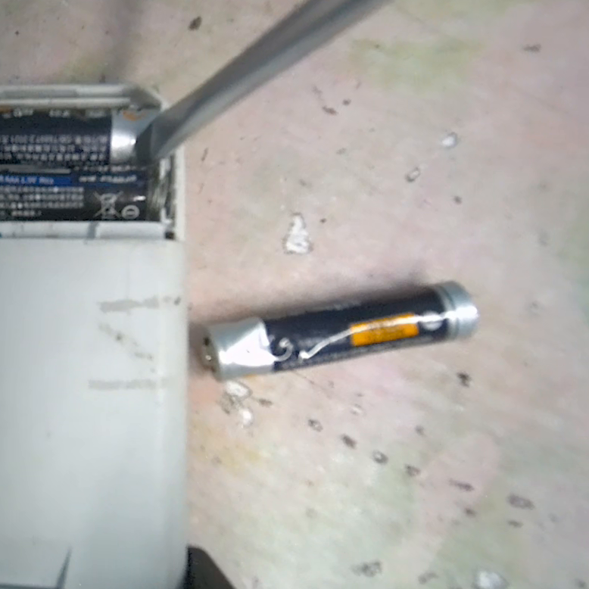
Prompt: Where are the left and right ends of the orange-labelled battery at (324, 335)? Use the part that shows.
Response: (203, 359) and (476, 305)

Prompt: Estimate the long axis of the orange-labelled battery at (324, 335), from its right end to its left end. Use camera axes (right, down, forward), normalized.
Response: (-0.92, 0.21, -0.33)

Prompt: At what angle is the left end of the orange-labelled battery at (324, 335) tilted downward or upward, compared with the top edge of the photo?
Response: Down by 11°.

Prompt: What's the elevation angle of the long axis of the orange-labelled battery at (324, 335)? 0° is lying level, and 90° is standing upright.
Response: 0°.

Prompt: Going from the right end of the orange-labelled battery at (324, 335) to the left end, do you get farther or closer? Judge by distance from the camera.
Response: Closer.

